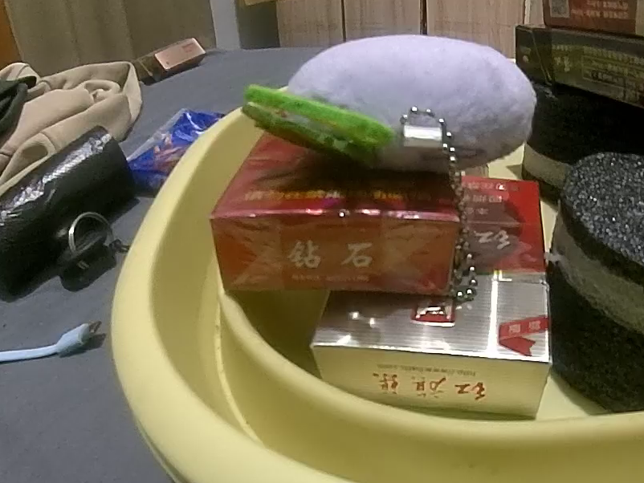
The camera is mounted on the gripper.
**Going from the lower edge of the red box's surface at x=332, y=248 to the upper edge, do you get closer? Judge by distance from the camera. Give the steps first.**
Normal (right, down, forward): [-0.15, 0.47, -0.87]
Result: Yep

